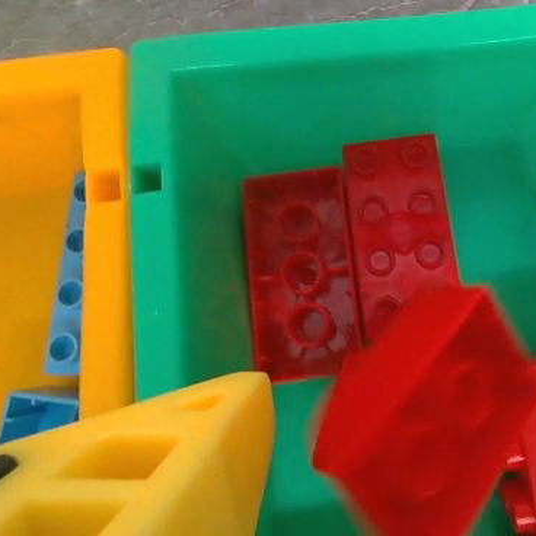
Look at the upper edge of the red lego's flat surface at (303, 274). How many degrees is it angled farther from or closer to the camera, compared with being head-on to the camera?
4 degrees farther from the camera

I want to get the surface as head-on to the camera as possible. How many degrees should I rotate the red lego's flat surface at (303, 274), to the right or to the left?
turn it 2 degrees to the right

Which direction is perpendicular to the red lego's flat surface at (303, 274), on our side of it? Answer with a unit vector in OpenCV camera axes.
[-0.10, -0.08, -0.99]

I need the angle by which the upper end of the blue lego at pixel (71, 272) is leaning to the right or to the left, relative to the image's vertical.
5 degrees to the right

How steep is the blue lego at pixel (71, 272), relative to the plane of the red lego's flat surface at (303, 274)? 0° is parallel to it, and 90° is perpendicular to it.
1 degree

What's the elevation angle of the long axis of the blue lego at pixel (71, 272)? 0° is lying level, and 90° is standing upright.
1 degree

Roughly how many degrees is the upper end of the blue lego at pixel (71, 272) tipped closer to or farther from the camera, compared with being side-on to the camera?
5 degrees farther from the camera

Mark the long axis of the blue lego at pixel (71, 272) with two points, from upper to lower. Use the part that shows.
(80, 173) and (61, 375)

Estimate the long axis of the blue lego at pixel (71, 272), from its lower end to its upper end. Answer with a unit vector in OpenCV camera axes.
[0.00, -0.99, 0.10]

